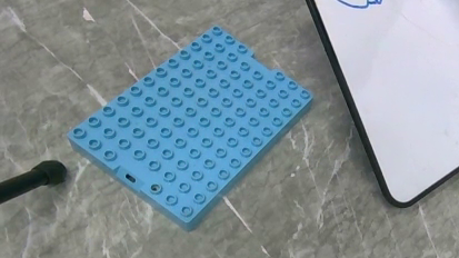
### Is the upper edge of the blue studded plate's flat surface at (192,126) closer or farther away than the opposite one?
Farther away.

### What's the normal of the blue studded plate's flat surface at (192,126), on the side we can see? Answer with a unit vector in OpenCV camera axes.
x=0.05, y=-0.59, z=-0.80

